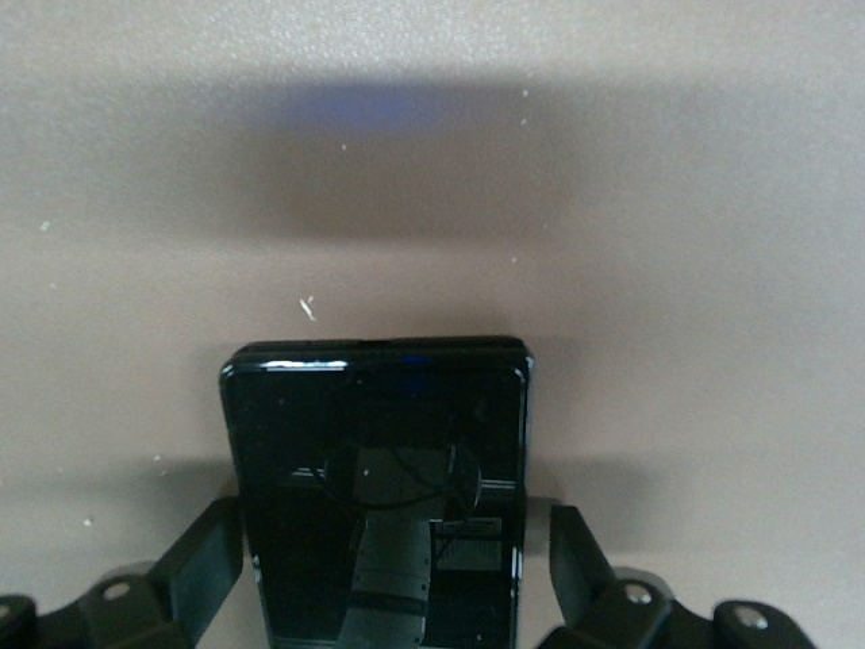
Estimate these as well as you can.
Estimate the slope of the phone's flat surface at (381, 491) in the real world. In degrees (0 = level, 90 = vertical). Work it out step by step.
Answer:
Normal (right, down, forward): (0.00, 0.32, -0.95)
Up: (0.02, 0.37, -0.93)
Result: 4 degrees.
